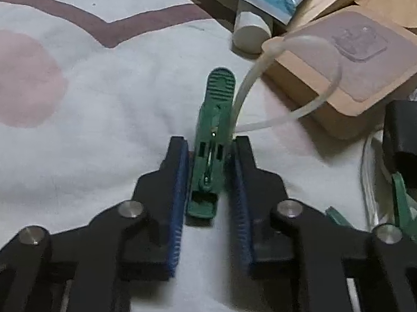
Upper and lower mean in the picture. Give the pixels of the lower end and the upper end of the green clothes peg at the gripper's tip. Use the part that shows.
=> x=198, y=226 and x=223, y=67
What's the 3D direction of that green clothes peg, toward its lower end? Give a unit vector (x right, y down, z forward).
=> (-0.15, 0.97, -0.19)
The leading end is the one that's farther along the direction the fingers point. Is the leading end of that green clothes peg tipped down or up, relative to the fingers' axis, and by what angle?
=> Up by 48 deg.
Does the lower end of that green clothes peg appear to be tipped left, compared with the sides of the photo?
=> Yes.
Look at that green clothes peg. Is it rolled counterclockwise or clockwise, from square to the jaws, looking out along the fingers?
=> Clockwise.
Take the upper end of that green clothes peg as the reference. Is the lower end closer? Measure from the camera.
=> Yes.
